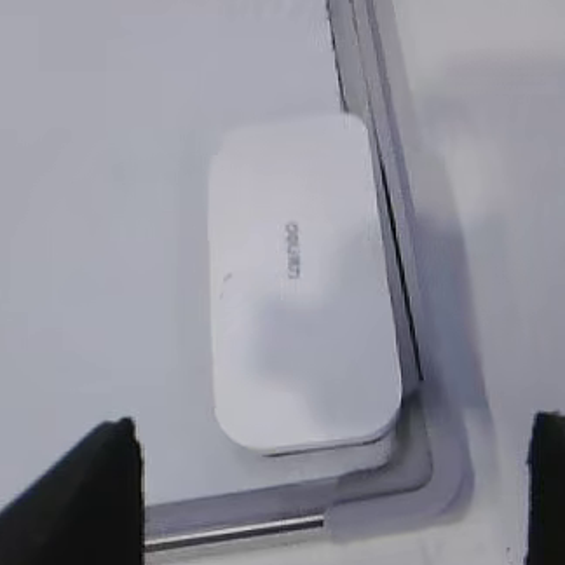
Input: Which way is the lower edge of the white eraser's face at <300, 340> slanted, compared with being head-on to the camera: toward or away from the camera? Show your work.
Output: Normal (right, down, forward): [-0.16, -0.48, -0.87]
Result: Toward.
